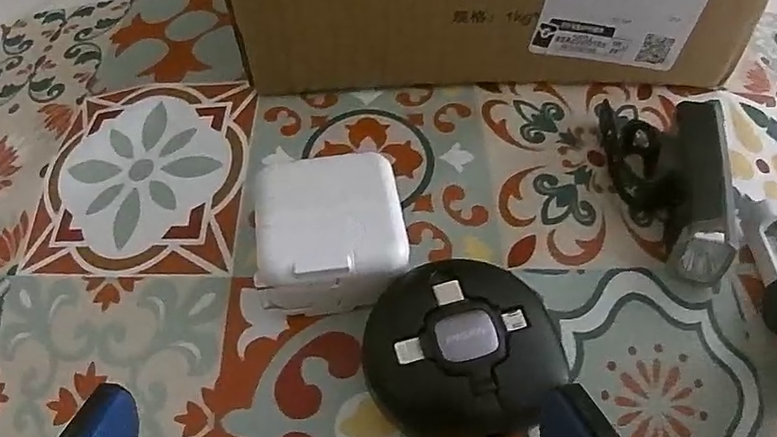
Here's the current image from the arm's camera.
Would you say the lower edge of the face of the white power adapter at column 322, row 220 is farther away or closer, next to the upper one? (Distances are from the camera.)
Closer.
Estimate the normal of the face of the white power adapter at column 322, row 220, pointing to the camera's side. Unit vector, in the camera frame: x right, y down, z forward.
x=0.02, y=-0.55, z=-0.84
